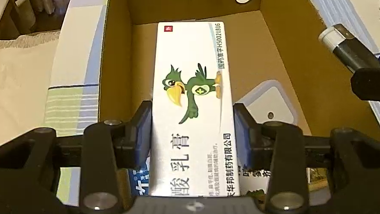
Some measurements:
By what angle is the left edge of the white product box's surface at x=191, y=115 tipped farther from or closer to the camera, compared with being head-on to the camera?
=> 1° closer
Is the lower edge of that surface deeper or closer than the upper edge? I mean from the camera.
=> closer
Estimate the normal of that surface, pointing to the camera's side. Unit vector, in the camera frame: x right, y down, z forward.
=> (0.01, -0.45, -0.89)
